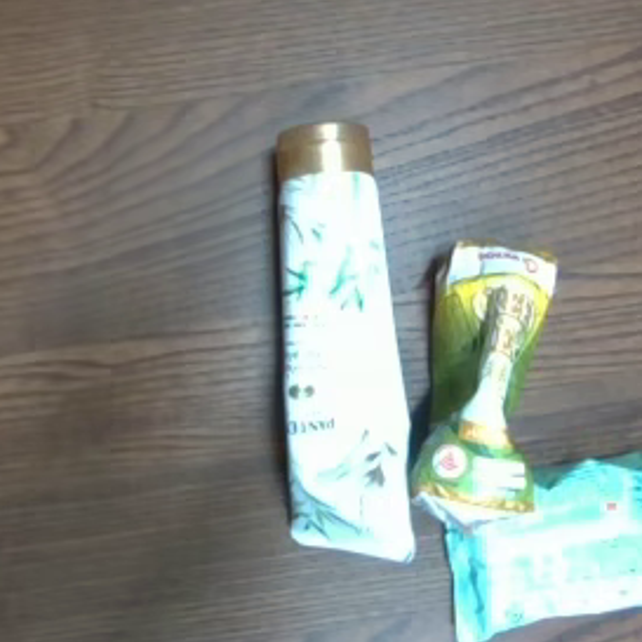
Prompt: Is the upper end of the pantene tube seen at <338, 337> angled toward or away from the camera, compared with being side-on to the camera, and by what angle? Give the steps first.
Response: Ends: upper <323, 125>; lower <352, 563>
Axis, lower to upper (right, down, forward): [-0.06, -1.00, 0.03]
Result: Away by 1 degree.

